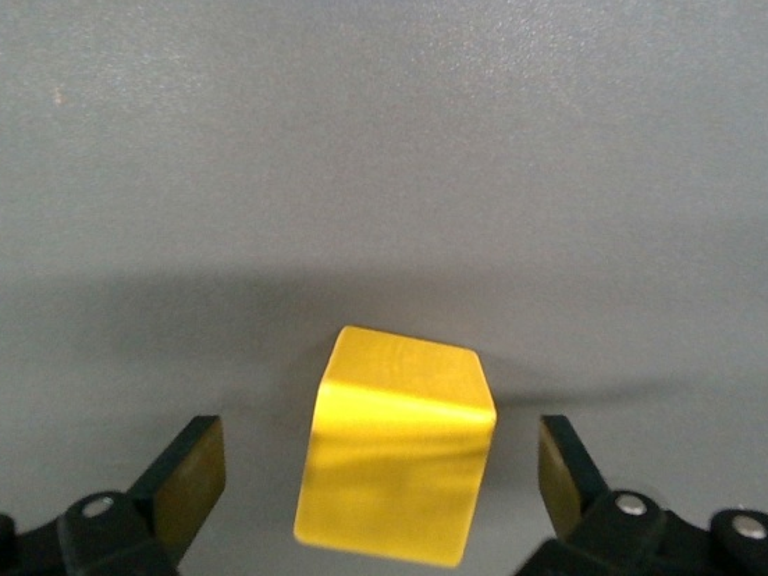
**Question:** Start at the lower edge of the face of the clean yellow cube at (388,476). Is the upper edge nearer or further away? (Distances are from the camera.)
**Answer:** Nearer

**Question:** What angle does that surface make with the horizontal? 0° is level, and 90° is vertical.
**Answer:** 1°

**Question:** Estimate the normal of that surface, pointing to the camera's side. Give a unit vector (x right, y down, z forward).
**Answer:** [-0.01, 0.22, -0.97]

